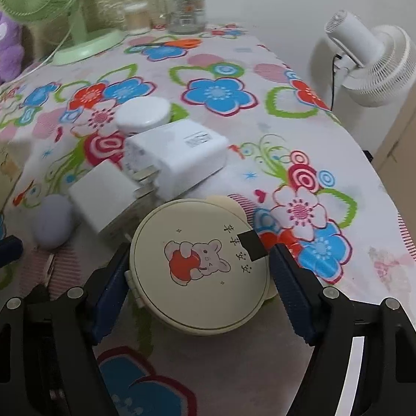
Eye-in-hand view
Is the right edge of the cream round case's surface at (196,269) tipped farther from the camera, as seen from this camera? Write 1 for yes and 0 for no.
1
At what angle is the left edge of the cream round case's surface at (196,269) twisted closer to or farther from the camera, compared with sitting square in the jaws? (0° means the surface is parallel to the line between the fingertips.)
14 degrees closer to the camera
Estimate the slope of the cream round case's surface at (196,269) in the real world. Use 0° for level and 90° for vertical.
16 degrees
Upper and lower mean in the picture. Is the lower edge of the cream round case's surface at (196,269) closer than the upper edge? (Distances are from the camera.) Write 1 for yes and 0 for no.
1
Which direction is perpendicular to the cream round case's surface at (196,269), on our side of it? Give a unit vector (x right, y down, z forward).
x=0.27, y=-0.53, z=-0.80
